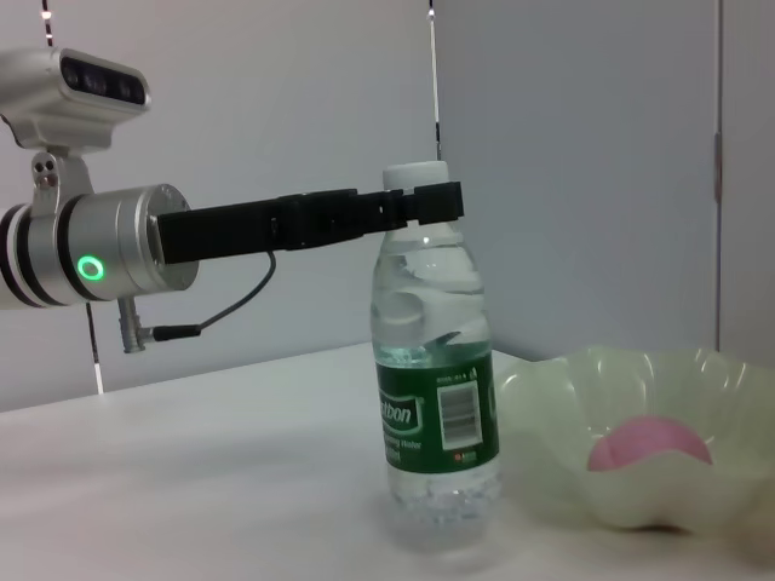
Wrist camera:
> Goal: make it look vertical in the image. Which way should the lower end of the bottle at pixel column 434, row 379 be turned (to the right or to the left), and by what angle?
Turn it 5° left
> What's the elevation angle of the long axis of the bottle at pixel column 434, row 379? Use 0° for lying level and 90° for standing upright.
89°
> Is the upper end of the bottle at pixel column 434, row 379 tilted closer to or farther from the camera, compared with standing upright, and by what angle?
0°
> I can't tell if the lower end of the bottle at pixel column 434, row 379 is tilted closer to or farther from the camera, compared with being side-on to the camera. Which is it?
Farther
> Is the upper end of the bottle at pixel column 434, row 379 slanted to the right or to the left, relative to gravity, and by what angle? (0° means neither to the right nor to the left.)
1° left
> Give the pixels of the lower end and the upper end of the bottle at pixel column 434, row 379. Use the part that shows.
column 448, row 546 and column 421, row 222
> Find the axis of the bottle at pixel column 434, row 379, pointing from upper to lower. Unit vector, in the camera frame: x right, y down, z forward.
x=0.09, y=0.98, z=0.17
